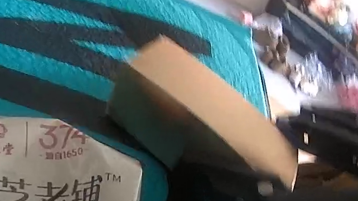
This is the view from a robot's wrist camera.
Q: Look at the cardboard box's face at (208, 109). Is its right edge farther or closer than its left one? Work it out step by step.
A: Normal (right, down, forward): x=0.46, y=-0.68, z=-0.58
Result: Farther.
